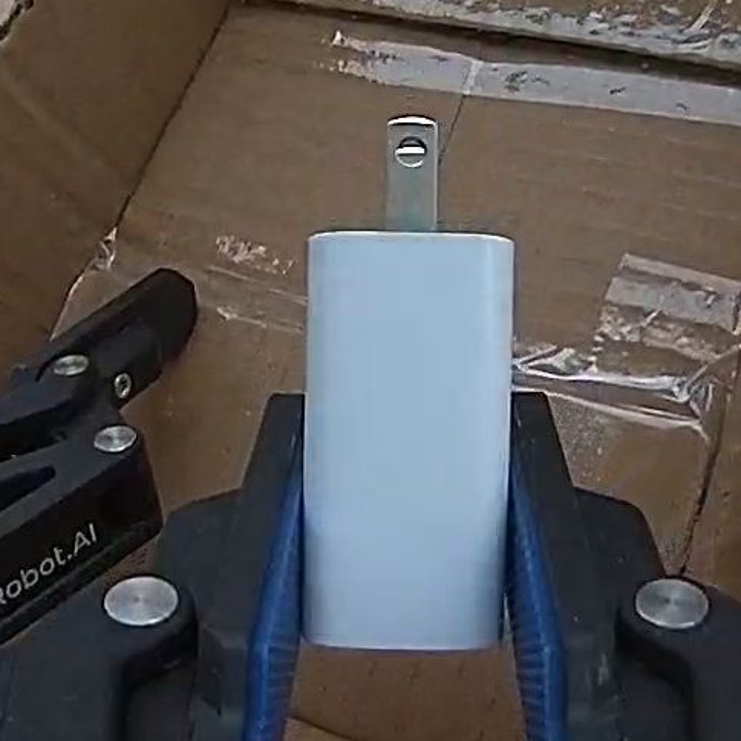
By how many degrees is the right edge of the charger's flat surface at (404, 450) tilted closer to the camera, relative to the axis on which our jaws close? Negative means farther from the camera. -1
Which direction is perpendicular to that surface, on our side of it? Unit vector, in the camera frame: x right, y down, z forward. [-0.01, -0.06, -1.00]
